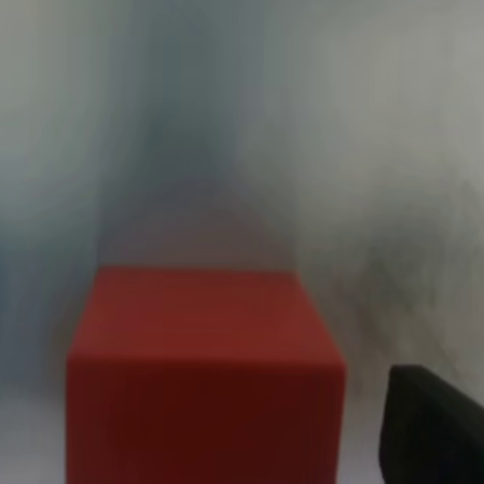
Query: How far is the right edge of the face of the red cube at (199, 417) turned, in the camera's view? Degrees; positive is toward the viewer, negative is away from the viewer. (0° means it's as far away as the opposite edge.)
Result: -2
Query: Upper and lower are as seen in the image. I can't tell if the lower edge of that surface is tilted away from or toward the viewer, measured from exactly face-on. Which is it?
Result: Away from the viewer
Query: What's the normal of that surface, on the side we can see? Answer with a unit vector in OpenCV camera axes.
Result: [0.10, 0.21, -0.97]
